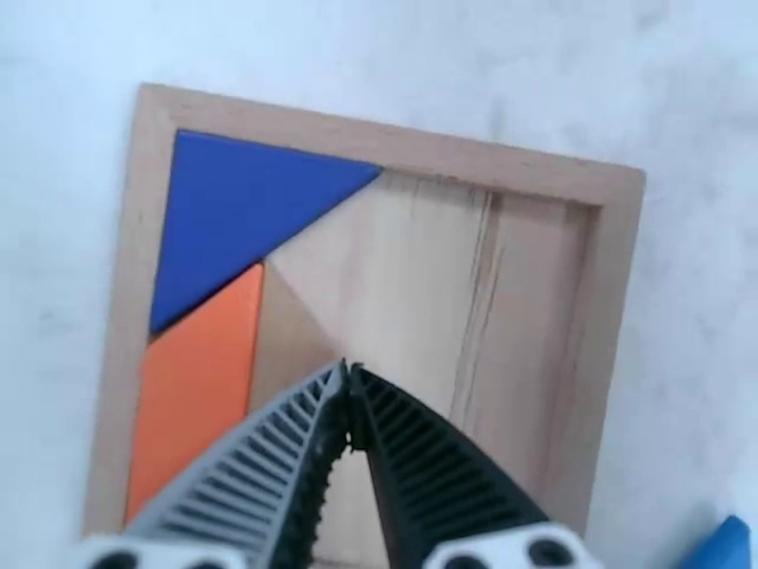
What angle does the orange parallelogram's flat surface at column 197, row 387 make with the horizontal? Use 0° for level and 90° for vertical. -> 1 deg
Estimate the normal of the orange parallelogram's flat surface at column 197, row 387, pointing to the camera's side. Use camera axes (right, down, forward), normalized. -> [-0.01, -0.02, -1.00]
